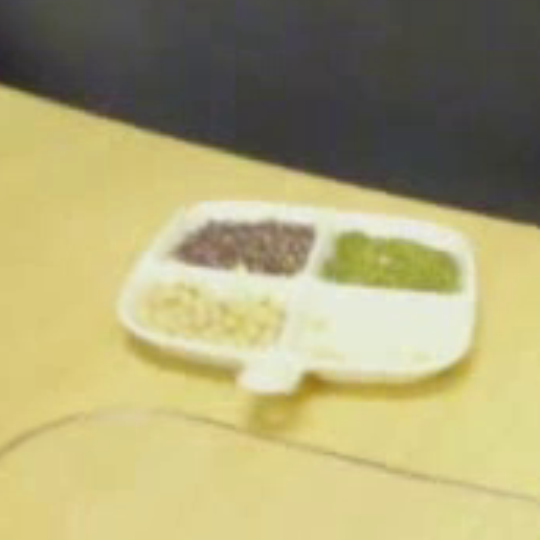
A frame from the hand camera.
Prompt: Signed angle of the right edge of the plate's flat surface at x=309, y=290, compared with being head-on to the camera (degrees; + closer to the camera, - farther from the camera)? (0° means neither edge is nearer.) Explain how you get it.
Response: Normal (right, down, forward): x=0.00, y=-0.87, z=-0.49
Result: -2

